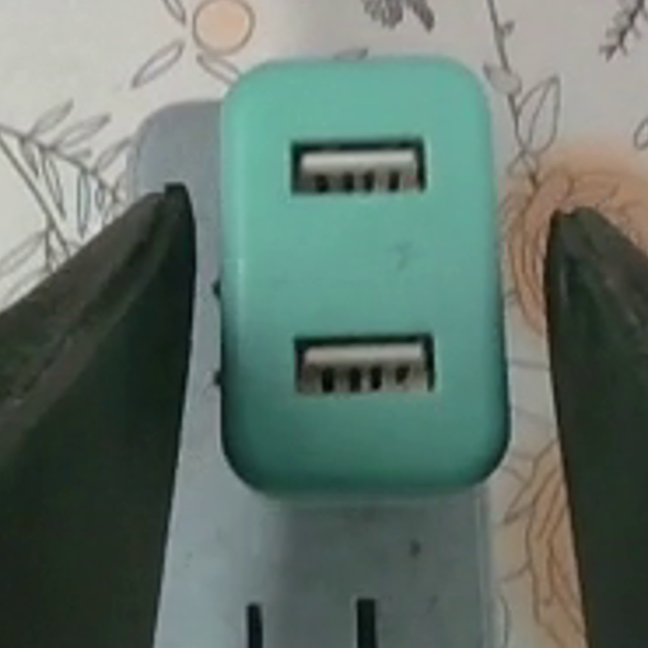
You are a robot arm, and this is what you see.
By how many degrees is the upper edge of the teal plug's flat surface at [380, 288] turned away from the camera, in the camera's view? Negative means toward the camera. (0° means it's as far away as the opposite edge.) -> 3
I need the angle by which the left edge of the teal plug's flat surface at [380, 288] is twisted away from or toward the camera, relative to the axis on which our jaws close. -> toward by 2 degrees
